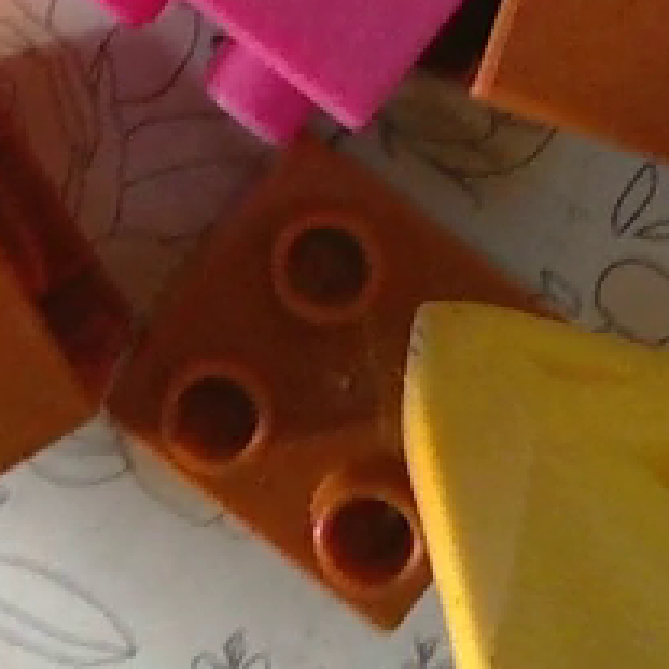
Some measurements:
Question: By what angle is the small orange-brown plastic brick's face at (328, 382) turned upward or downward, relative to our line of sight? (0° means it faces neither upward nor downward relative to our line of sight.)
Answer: 16 deg down

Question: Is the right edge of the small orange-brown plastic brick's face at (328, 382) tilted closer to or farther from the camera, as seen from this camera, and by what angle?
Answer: 5 deg farther

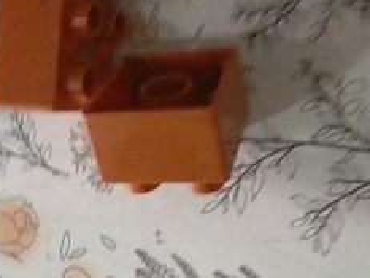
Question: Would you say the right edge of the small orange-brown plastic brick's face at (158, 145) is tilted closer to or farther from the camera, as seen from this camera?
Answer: closer

